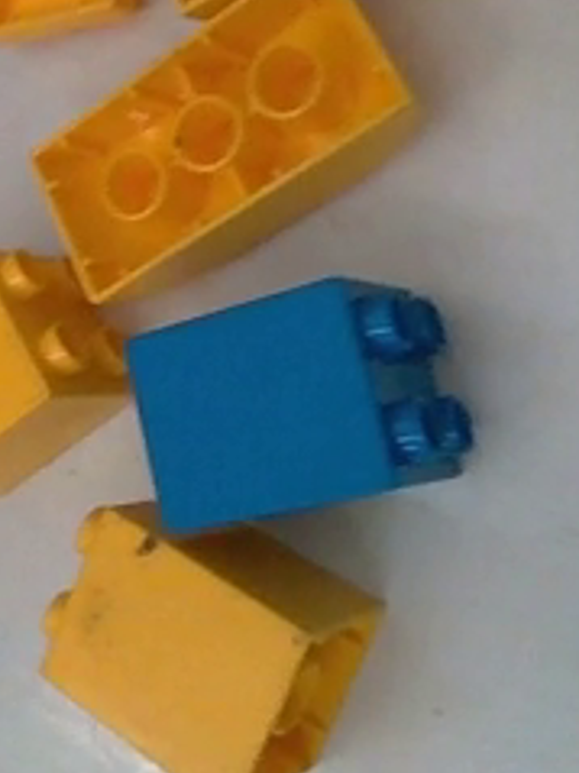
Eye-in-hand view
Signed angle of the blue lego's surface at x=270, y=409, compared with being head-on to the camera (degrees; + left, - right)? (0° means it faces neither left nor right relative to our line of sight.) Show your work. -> Normal (right, down, forward): x=-0.39, y=0.00, z=-0.92
Result: 24
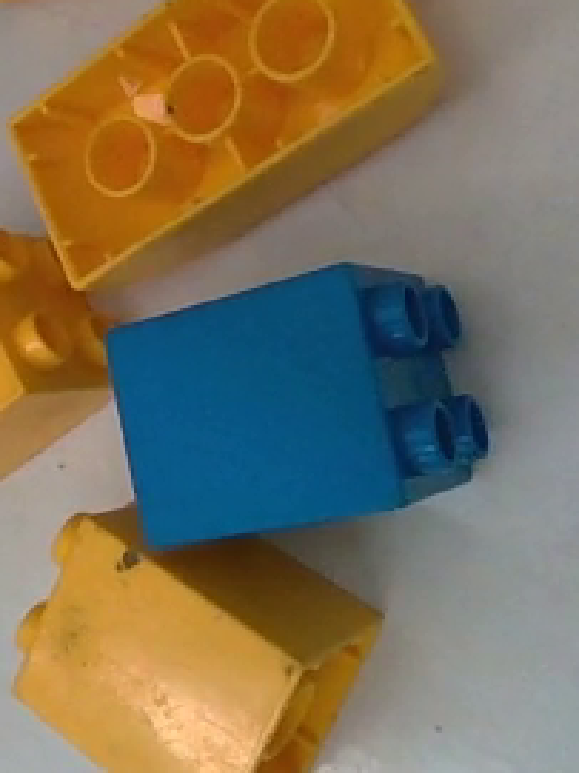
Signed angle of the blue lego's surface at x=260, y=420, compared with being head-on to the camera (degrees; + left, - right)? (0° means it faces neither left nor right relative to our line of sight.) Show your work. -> Normal (right, down, forward): x=-0.39, y=0.04, z=-0.92
Result: 24
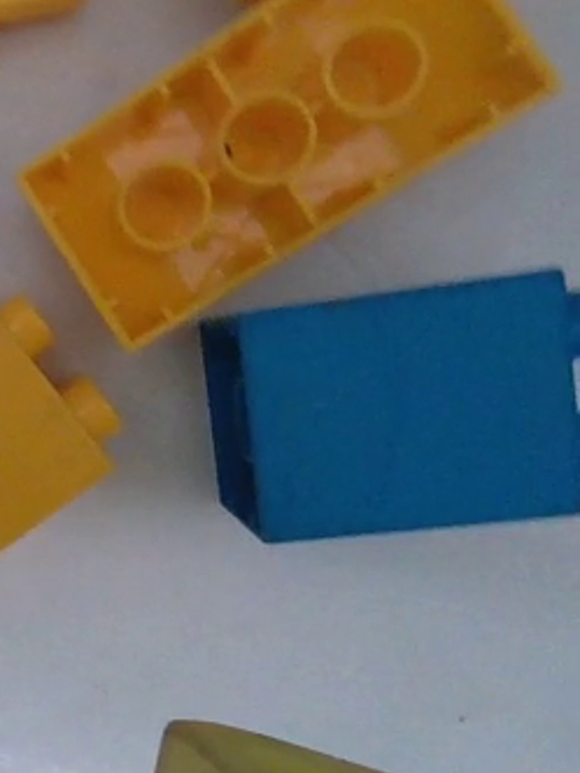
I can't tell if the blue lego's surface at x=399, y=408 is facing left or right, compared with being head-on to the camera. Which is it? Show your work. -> Normal (right, down, forward): x=0.24, y=0.04, z=-0.97
Result: Right
